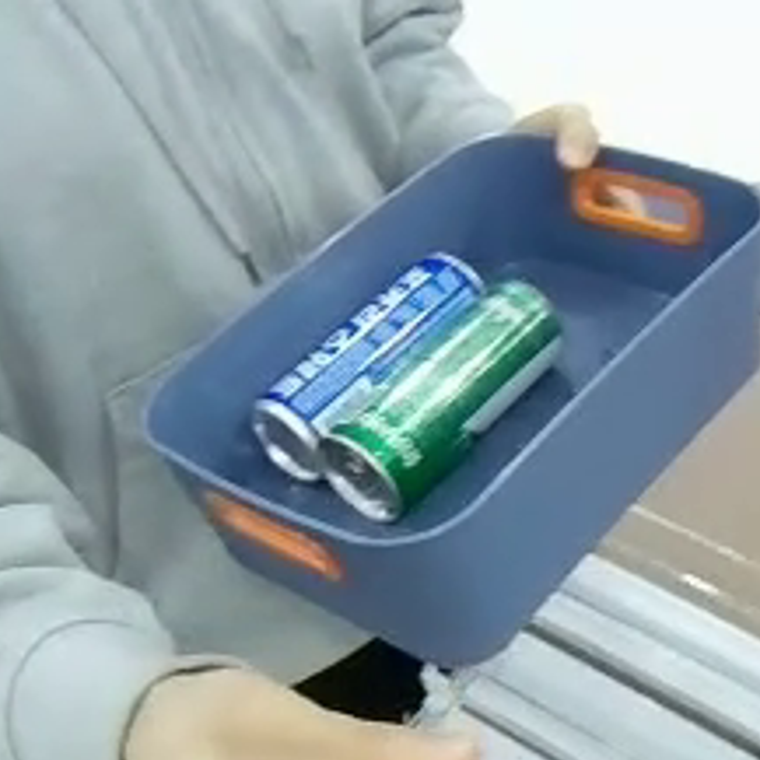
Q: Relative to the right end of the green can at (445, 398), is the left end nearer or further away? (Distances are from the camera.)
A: Nearer.
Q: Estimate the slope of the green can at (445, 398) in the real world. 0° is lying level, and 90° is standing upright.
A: 5 deg.
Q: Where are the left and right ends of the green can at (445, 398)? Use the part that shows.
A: (341, 496) and (552, 303)
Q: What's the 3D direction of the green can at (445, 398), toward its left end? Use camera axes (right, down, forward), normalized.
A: [-0.65, 0.58, -0.50]
